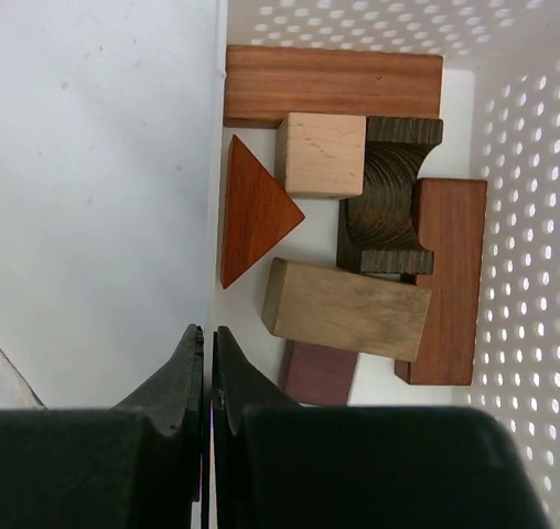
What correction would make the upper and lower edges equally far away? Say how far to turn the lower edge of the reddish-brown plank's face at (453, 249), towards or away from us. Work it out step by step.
Normal (right, down, forward): [0.23, 0.08, -0.97]
Result: turn it 4 degrees towards us

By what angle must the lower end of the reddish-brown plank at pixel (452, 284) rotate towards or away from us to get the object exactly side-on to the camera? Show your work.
Ends: lower (446, 390); upper (458, 178)
Axis, upper to lower (right, down, forward): [-0.01, 0.99, 0.11]
Result: turn it 8 degrees towards us

